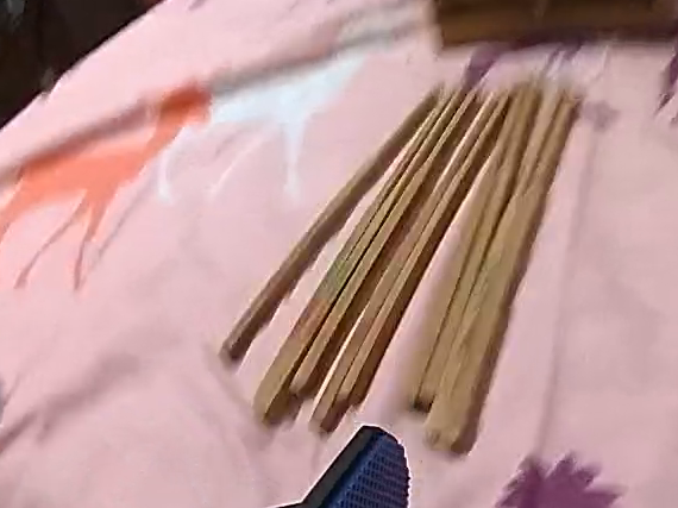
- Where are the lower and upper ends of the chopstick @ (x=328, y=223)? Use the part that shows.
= (x=225, y=359) and (x=440, y=93)
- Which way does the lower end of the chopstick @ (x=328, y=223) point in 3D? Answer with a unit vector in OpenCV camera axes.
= (-0.52, 0.66, -0.54)
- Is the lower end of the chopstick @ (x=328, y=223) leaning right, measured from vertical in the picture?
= No
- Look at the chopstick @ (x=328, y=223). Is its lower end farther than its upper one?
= No
